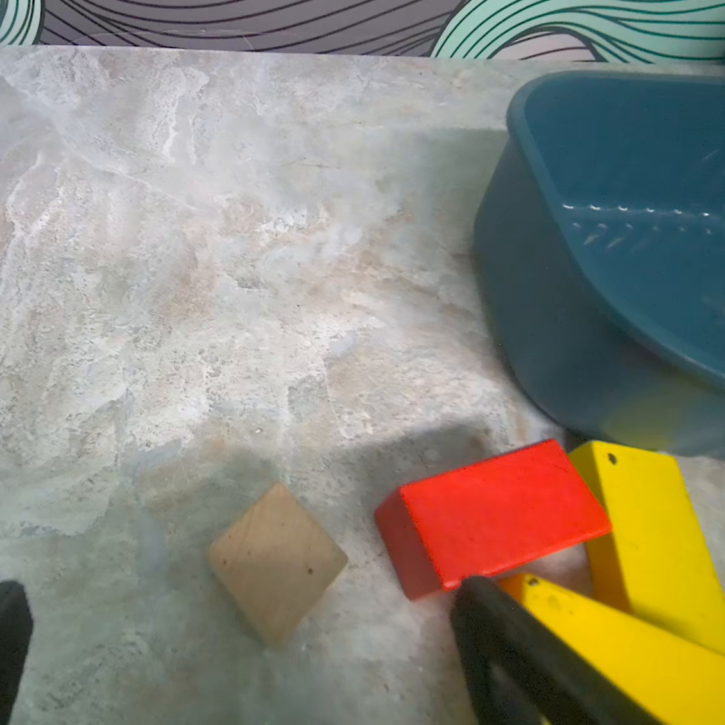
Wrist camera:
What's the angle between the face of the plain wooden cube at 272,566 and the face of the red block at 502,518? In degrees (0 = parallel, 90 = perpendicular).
1°.
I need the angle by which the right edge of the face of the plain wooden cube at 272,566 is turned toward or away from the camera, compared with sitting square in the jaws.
1° away.
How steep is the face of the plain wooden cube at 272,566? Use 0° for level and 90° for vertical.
2°.
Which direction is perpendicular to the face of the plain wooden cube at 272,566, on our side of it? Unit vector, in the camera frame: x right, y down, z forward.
(0.25, -0.50, -0.83)
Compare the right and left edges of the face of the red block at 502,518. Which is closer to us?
Left.
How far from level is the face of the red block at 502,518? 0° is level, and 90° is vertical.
1°.
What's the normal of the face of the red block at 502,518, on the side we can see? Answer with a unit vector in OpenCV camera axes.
(0.26, -0.51, -0.82)
